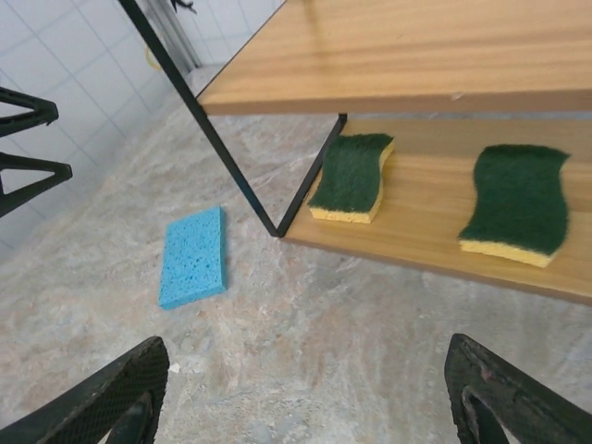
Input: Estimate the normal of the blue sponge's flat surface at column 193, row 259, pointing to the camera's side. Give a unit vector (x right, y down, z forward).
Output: x=-0.33, y=-0.62, z=-0.71
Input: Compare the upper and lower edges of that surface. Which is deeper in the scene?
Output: Upper
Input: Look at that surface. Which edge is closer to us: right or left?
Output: Right
